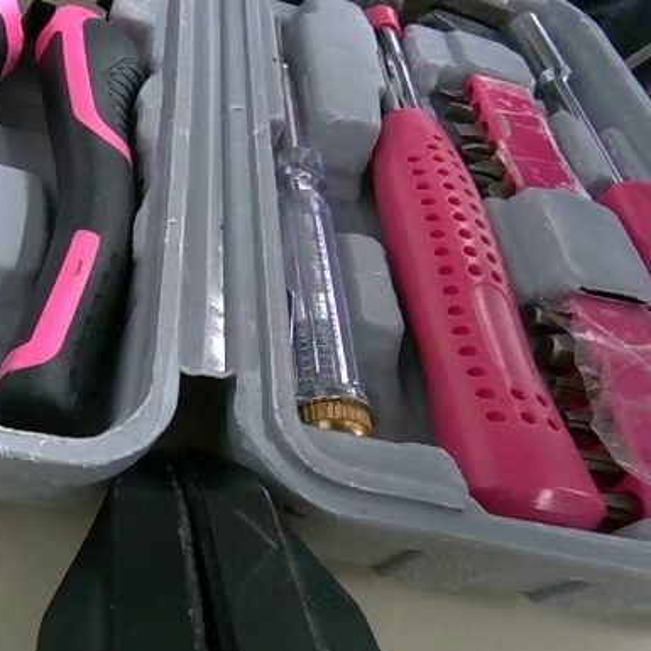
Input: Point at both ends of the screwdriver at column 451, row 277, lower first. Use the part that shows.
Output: column 532, row 539 and column 365, row 11
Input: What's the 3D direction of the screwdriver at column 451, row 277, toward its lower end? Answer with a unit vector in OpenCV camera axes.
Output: (0.12, 0.74, -0.67)
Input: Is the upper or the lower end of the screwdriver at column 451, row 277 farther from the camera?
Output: Upper
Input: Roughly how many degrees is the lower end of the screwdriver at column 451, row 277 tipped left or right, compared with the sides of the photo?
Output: Right by 18 degrees
